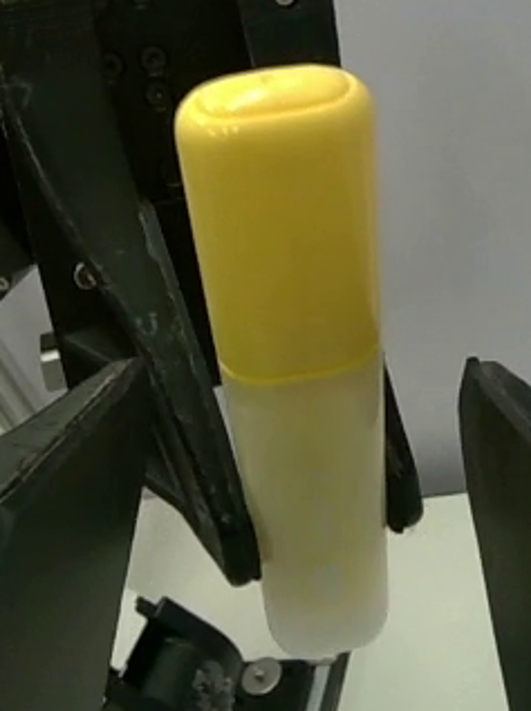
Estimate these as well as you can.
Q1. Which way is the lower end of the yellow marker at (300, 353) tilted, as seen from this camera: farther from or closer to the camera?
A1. farther

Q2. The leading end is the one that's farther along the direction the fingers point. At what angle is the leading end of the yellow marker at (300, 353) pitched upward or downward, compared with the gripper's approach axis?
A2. 73° up

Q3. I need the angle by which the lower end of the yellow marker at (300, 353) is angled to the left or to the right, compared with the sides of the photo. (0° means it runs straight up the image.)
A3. 8° right

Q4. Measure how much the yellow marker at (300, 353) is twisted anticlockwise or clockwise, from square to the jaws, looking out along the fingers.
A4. 5° anticlockwise

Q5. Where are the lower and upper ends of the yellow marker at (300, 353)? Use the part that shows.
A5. (341, 655) and (261, 70)

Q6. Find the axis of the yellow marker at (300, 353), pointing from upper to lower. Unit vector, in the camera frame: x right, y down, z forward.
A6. (0.13, 0.78, 0.62)

